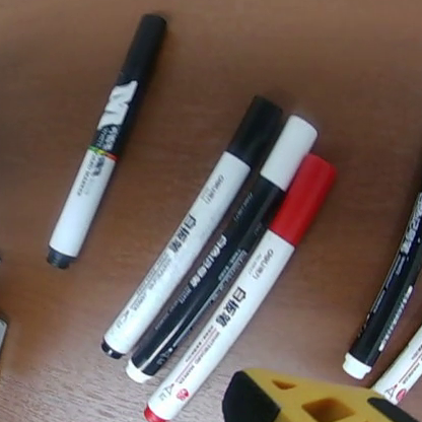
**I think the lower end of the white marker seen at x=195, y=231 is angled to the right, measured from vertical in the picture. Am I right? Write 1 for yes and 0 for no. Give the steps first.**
Ends: lower x=108, y=354; upper x=270, y=101
Result: 0

